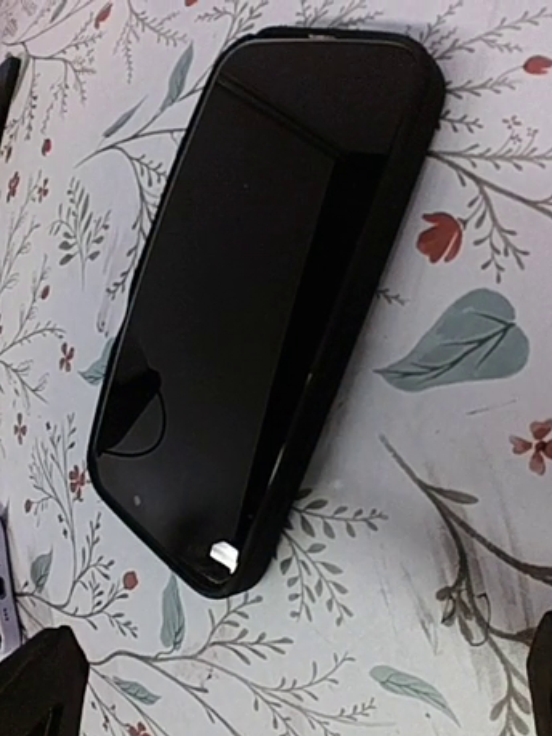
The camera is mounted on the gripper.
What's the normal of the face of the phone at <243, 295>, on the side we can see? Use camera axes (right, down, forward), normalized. x=-0.62, y=-0.06, z=-0.78
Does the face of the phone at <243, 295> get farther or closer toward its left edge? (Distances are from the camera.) Farther
